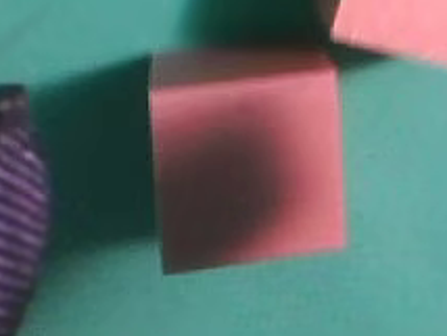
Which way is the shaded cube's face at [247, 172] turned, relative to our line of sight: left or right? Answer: right
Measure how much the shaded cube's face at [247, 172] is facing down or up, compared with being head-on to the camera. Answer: down by 17 degrees
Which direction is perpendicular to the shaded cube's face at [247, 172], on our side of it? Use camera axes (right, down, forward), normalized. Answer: x=0.12, y=0.29, z=-0.95
